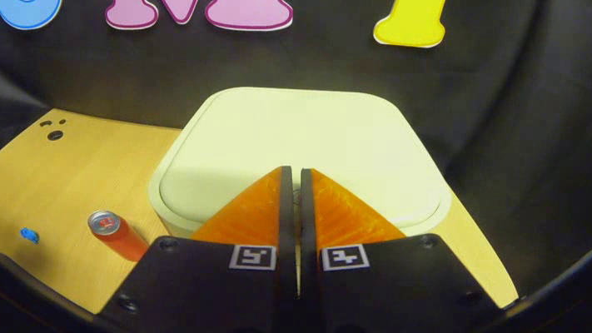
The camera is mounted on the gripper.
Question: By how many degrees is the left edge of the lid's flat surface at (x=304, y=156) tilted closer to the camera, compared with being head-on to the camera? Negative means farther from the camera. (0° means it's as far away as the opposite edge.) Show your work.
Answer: Normal (right, down, forward): (0.07, -0.70, -0.71)
Result: 7

